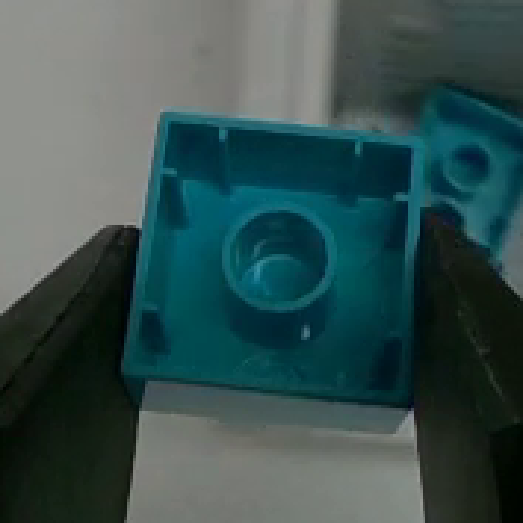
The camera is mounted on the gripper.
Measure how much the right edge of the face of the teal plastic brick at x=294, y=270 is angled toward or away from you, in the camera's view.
1° toward.
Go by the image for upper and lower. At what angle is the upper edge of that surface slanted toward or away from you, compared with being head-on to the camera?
21° away.
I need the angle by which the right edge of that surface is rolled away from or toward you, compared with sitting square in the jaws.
1° away.
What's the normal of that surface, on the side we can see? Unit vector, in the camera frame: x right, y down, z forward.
[-0.05, -0.36, -0.93]
